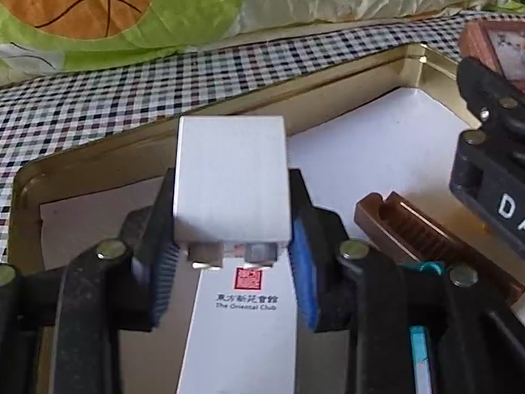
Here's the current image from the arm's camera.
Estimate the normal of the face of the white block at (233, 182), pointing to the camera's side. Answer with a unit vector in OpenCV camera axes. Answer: (0.05, -0.28, -0.96)
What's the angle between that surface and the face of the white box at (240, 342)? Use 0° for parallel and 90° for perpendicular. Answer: 26°
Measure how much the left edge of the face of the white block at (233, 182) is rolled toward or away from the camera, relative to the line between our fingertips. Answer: Away by 2°
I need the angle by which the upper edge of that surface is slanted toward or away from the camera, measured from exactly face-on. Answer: Away by 18°
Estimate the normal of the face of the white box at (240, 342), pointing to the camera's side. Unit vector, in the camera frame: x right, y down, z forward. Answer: (-0.03, -0.67, -0.74)
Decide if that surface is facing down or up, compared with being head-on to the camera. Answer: Up
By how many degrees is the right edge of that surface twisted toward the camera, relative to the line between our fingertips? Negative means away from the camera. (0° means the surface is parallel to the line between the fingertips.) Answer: 5
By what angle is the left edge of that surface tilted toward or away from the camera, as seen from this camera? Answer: Away by 4°
